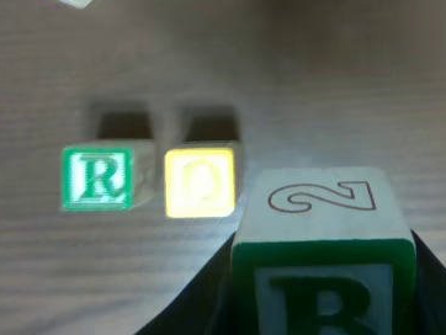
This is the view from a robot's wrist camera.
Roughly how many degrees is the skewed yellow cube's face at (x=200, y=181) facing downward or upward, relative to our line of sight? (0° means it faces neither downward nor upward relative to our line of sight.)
Down by 11°
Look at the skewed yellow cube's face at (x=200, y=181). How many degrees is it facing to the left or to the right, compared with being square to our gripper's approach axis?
Right by 5°
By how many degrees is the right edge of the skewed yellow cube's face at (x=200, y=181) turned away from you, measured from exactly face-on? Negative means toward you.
-11
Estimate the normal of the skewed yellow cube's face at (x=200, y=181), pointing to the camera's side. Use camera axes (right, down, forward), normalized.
x=-0.14, y=0.16, z=-0.98
